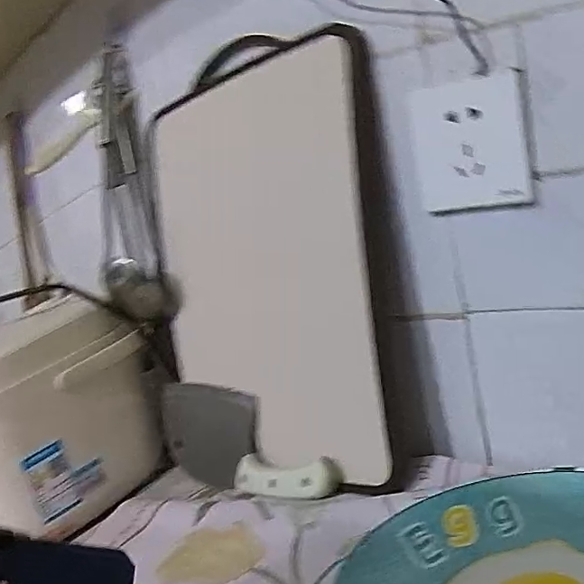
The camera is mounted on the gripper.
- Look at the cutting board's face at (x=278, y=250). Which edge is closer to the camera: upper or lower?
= upper
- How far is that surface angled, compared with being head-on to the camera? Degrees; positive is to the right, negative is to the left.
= -48
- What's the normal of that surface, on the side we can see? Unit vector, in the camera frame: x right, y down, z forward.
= [-0.73, 0.14, -0.67]
